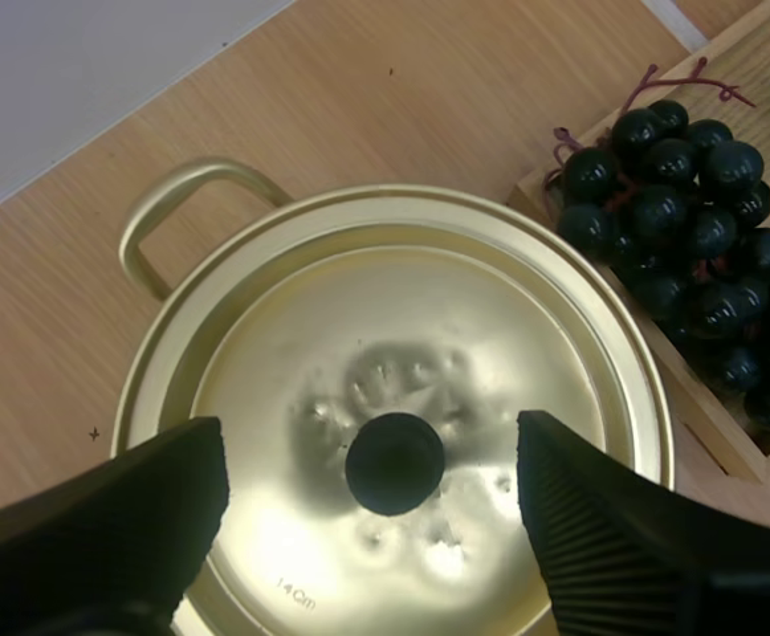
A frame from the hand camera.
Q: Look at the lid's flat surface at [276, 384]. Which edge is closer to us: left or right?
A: The right edge
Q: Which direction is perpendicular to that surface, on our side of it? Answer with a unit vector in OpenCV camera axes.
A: [-0.11, -0.15, -0.98]
